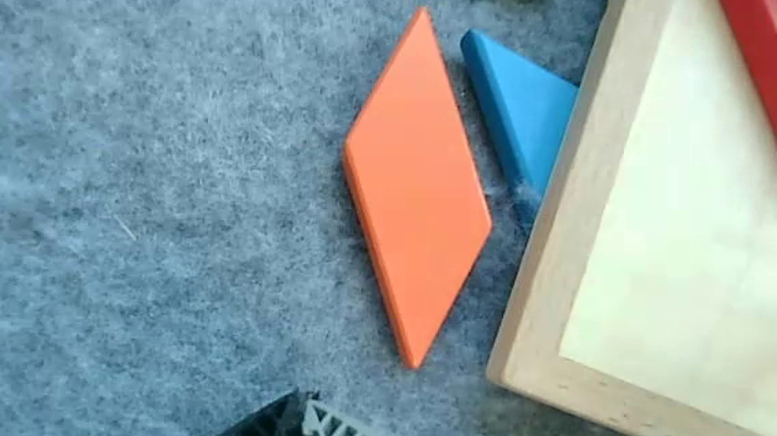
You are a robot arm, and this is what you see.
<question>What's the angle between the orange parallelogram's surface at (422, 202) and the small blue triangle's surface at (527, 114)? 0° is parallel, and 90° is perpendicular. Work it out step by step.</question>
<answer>Normal (right, down, forward): (0.19, -0.19, -0.96)
Other normal: (0.25, -0.18, -0.95)
Result: 4°</answer>
